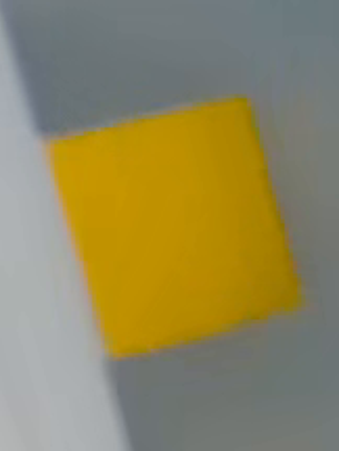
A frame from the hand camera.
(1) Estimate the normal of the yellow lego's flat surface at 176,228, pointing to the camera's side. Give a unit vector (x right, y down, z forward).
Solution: x=0.78, y=-0.21, z=-0.59
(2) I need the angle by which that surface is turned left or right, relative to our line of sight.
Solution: 53° right
